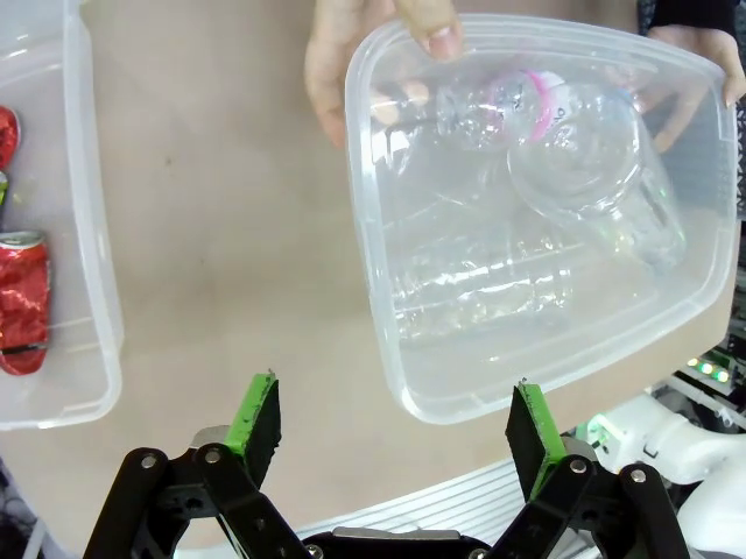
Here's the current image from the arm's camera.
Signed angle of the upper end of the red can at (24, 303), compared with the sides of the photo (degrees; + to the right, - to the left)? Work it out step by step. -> Ends: upper (26, 231); lower (28, 374)
Result: -1
